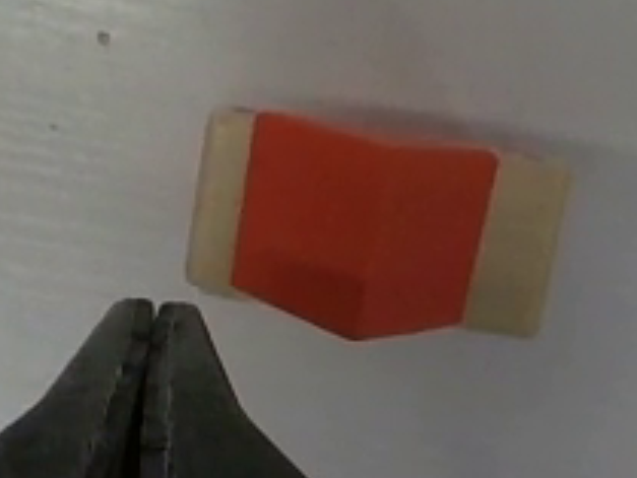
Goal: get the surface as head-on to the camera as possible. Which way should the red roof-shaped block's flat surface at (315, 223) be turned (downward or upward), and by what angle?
turn it upward by 6 deg

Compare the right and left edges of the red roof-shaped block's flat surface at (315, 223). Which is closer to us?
the right edge

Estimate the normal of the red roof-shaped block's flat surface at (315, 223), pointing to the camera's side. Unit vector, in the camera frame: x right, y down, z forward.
[-0.55, 0.09, -0.83]

